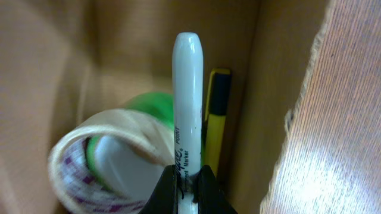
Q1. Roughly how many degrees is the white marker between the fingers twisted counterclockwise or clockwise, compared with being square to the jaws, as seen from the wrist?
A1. 0°.

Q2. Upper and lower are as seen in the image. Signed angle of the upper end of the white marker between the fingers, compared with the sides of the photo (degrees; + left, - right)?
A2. -1

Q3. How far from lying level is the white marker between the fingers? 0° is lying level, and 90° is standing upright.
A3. 4°.

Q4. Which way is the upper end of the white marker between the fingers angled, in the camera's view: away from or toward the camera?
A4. Toward.

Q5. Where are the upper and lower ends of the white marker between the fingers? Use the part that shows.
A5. (188,32) and (186,213)

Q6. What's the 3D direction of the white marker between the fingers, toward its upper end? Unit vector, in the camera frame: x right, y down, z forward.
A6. [0.02, -0.95, -0.31]

